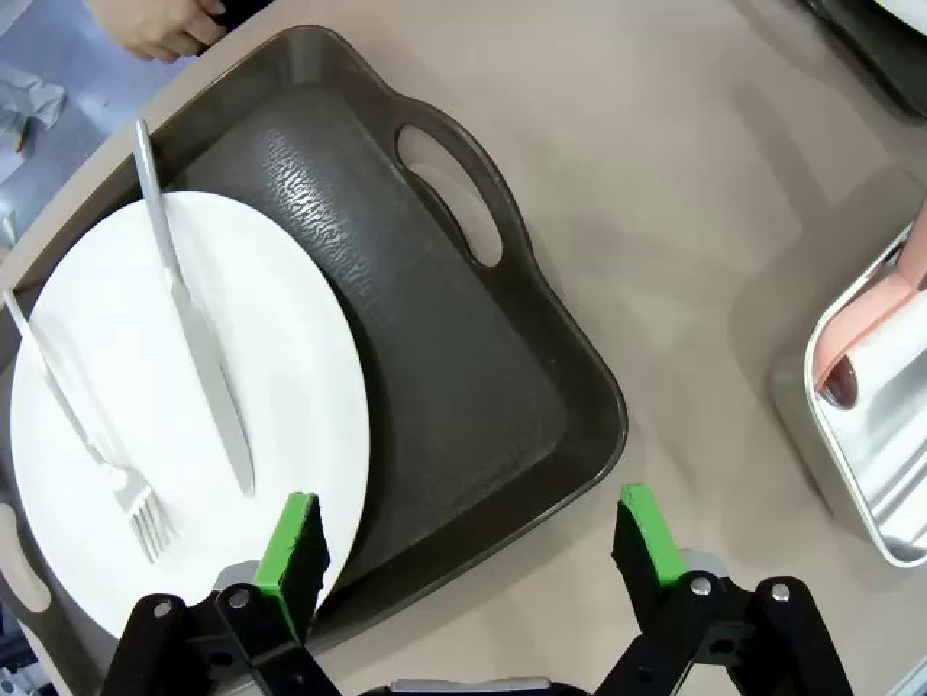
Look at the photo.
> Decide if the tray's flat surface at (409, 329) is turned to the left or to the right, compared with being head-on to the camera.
To the left
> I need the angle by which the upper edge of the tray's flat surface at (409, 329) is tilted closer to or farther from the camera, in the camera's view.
Farther from the camera by 8°
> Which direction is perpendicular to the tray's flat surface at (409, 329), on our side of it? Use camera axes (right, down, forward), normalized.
[-0.12, -0.10, -0.99]
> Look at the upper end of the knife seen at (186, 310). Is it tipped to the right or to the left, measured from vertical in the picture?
To the left
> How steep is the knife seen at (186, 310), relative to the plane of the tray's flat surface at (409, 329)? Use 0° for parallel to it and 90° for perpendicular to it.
8°
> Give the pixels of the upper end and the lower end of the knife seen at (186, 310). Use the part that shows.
(135, 120) and (259, 493)
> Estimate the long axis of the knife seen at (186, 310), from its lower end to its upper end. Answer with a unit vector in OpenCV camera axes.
[-0.39, -0.92, 0.00]
